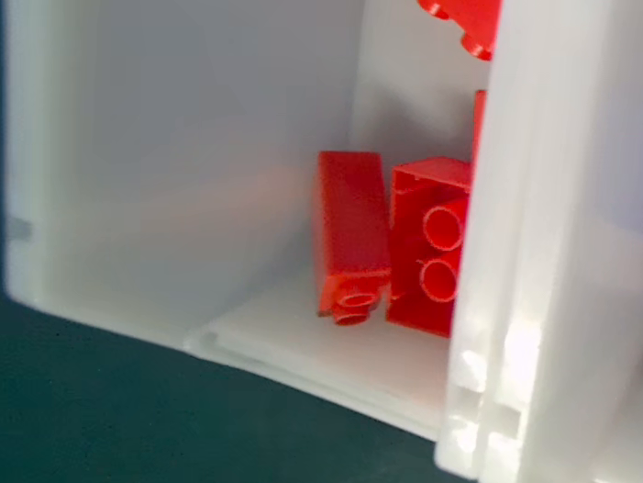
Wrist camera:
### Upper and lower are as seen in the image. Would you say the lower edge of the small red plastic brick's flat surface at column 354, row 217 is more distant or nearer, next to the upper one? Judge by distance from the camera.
Nearer.

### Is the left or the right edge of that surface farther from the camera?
Left.

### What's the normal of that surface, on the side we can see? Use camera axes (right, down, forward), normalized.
(-0.19, -0.50, -0.85)

